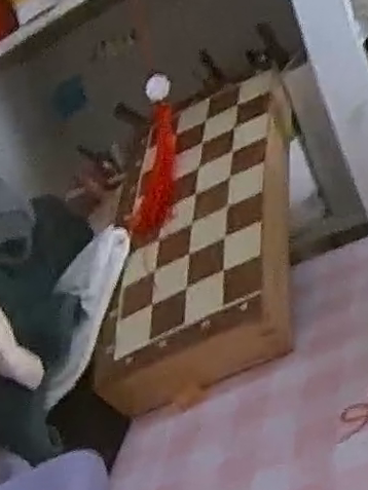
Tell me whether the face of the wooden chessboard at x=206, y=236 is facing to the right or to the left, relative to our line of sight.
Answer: Left.
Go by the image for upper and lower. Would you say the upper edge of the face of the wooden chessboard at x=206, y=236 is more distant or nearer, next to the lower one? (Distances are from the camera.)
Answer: More distant.
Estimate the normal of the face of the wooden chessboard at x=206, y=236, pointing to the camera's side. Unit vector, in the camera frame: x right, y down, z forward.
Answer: x=-0.53, y=-0.61, z=-0.59
